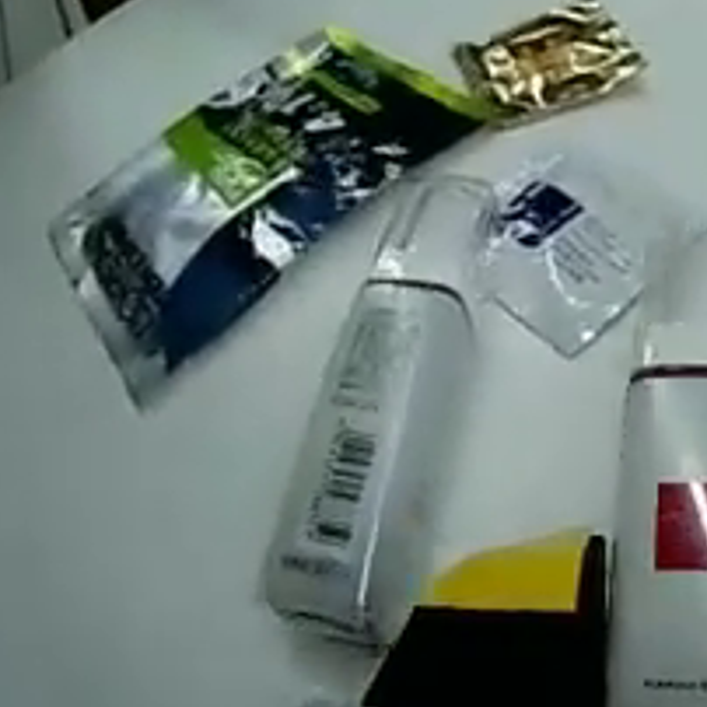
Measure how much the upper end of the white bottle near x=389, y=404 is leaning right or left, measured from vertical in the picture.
right by 14°

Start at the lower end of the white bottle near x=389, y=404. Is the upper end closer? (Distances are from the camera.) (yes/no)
no

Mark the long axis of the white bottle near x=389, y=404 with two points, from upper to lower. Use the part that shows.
x=455, y=173 and x=341, y=638

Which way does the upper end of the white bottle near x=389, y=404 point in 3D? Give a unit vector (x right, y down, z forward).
(0.27, -0.81, 0.52)

